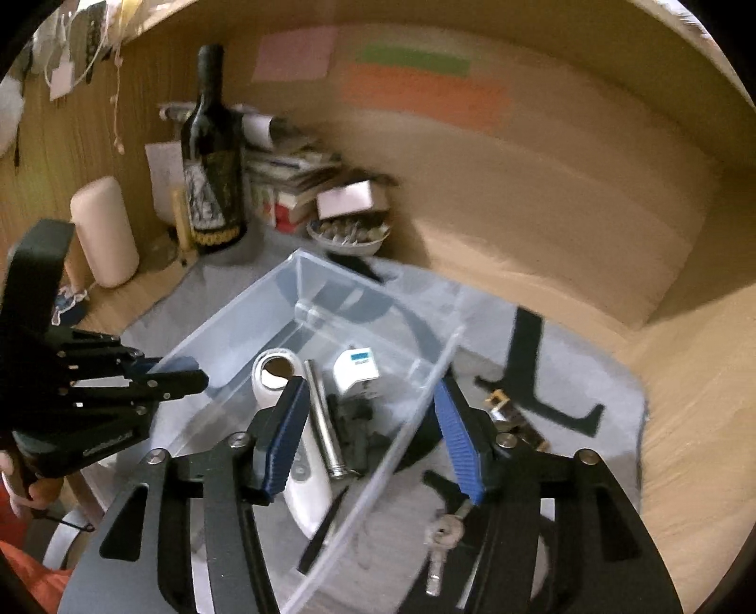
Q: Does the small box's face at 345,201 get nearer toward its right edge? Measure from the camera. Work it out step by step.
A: Normal (right, down, forward): [-0.34, 0.32, -0.89]
Result: yes
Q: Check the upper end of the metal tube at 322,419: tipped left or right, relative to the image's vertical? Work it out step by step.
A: Ends: upper 309,359; lower 338,479
Result: left
